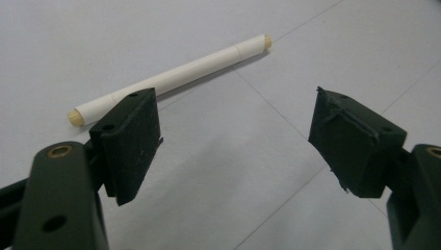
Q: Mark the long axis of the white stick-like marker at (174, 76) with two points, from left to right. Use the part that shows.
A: (67, 117) and (271, 41)
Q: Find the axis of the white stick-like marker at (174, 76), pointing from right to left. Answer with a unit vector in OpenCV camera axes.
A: x=-0.90, y=0.39, z=-0.20
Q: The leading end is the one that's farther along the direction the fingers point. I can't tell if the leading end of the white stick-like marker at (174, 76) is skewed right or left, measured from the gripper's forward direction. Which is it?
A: Right
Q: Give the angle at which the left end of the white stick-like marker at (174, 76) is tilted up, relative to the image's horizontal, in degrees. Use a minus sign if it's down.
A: -20
